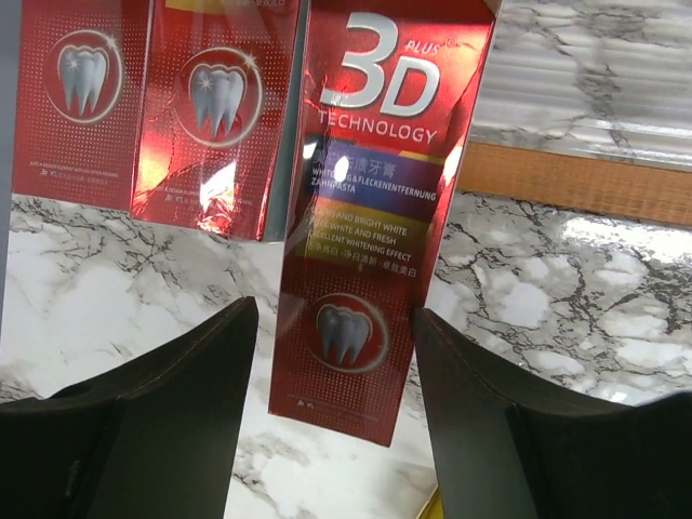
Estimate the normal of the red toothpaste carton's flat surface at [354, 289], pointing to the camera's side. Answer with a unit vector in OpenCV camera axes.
x=-0.24, y=0.31, z=-0.92

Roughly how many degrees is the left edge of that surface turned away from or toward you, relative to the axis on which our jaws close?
away by 13 deg

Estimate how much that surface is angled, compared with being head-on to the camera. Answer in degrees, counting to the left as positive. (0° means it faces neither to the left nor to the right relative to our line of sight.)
14

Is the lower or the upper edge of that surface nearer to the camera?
upper

